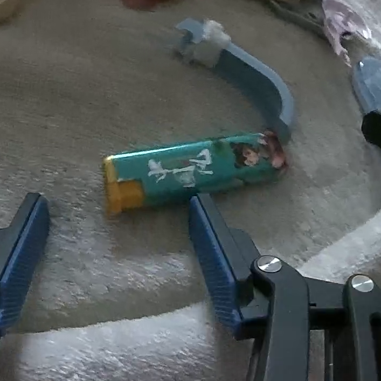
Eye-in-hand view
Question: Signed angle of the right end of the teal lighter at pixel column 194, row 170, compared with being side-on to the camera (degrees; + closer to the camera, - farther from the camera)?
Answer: -25

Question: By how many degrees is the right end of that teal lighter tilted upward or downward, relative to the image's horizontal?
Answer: up by 12°

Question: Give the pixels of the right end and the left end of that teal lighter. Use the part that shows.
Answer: column 283, row 148 and column 103, row 187

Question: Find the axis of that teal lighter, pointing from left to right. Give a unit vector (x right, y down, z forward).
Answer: (0.91, -0.20, 0.36)

